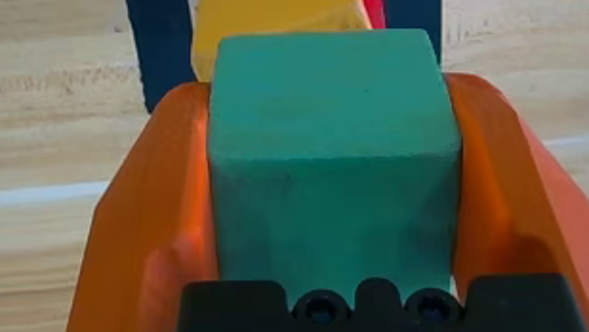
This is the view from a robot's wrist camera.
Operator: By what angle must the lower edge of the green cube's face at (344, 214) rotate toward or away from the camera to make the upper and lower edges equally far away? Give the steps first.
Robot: Normal (right, down, forward): x=0.01, y=0.57, z=-0.82
Result: Turn it toward the camera by 38°
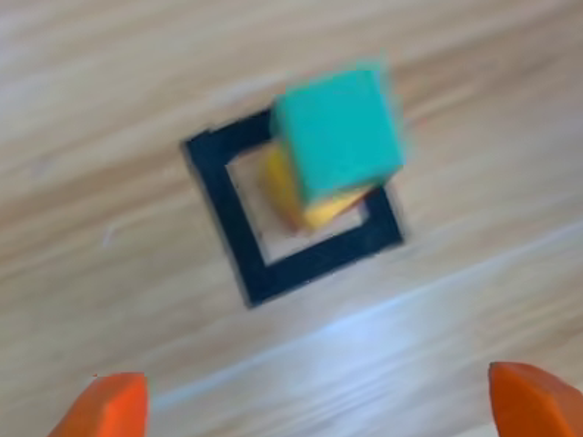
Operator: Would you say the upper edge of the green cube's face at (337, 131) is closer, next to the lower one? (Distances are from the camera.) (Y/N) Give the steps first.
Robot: Normal (right, down, forward): x=0.09, y=-0.16, z=-0.98
Result: N
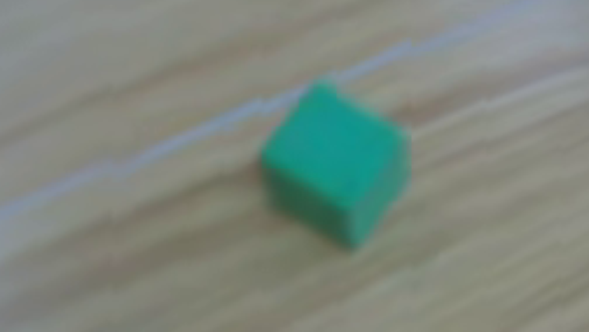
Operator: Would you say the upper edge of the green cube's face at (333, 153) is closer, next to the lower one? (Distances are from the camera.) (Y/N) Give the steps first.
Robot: Normal (right, down, forward): x=-0.08, y=-0.46, z=-0.89
Result: N
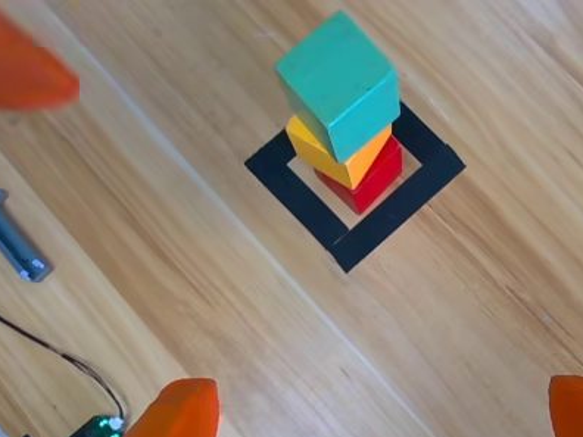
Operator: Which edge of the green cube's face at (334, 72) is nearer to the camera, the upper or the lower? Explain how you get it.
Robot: Normal (right, down, forward): x=-0.20, y=-0.29, z=-0.94
Result: The lower edge
